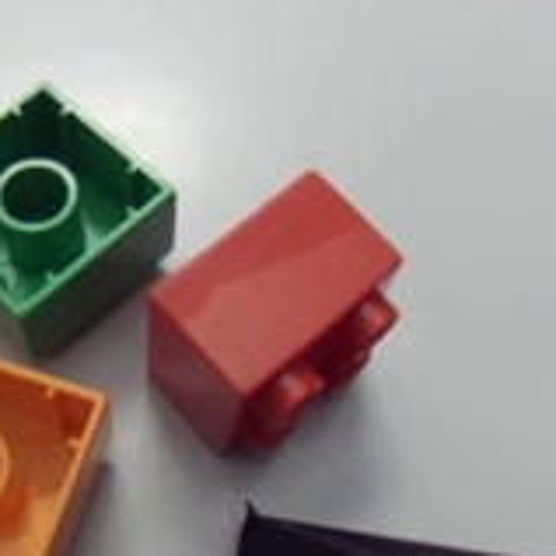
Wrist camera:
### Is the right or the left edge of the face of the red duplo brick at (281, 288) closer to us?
Left

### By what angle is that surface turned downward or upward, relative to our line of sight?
Up by 26 degrees

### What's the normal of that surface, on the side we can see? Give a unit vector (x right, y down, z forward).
x=0.14, y=-0.45, z=-0.88

